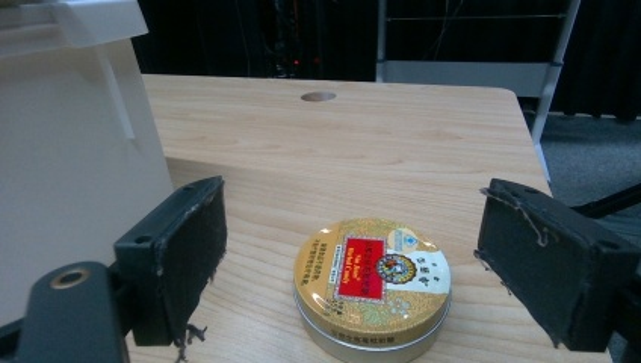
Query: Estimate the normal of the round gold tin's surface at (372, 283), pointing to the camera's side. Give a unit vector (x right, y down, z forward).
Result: [-0.07, -0.85, -0.53]
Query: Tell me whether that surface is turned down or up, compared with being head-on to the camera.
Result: Up
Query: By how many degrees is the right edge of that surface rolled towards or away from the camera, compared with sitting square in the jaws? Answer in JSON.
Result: {"direction": "towards", "degrees": 5}
